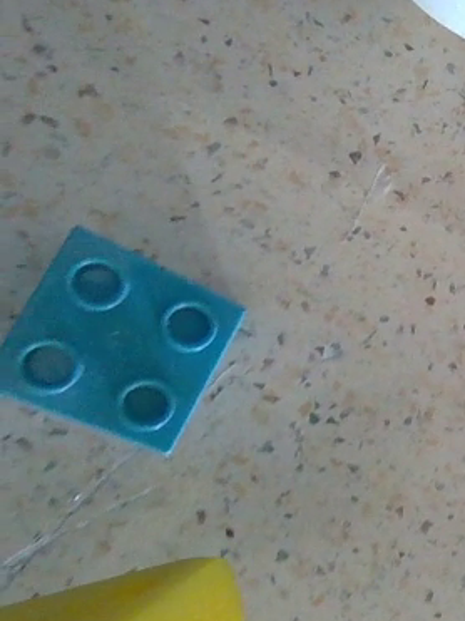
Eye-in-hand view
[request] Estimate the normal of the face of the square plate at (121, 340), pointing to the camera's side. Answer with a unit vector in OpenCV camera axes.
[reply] x=0.06, y=-0.04, z=-1.00
